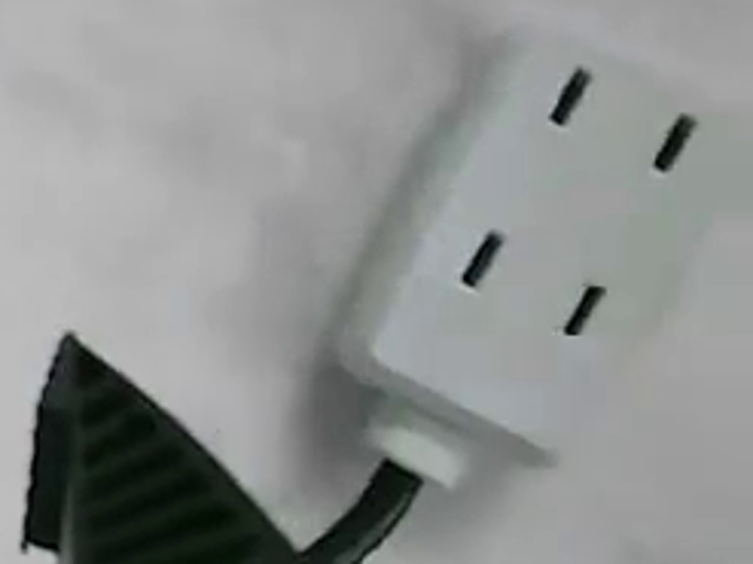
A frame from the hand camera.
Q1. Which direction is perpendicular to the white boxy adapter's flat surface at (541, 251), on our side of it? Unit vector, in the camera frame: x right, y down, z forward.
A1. (0.21, 0.01, -0.98)

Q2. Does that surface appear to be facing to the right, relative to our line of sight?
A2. yep

